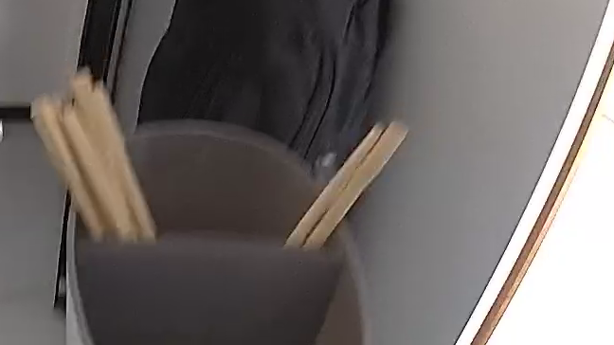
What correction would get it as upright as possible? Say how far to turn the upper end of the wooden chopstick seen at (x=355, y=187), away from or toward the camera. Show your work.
Ends: upper (x=402, y=124); lower (x=309, y=251)
Axis, lower to upper (right, down, forward): (0.55, -0.82, -0.17)
Up: (0.30, -0.92, -0.25)
Result: turn it toward the camera by 6°

